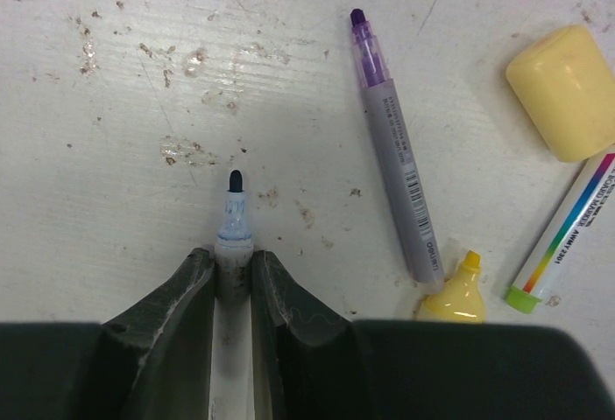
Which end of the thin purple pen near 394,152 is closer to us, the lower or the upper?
Upper

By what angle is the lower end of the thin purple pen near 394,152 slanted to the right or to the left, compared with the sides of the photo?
15 degrees right

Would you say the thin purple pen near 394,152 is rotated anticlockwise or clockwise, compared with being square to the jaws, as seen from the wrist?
Anticlockwise

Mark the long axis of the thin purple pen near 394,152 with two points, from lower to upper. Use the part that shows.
431,293 and 355,9

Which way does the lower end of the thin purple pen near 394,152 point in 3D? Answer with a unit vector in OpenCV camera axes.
x=0.30, y=0.92, z=0.27

